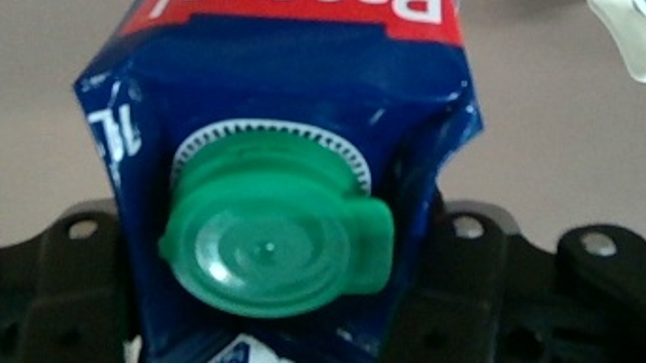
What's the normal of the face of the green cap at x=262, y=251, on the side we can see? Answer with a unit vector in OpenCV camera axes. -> [-0.07, 0.67, -0.74]
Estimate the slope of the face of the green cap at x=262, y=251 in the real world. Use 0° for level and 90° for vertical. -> 3°
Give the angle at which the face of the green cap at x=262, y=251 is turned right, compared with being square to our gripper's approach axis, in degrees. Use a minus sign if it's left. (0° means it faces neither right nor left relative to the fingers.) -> -3
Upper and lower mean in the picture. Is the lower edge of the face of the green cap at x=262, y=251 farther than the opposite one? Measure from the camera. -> yes
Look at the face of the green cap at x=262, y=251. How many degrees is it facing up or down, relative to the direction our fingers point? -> down by 17°
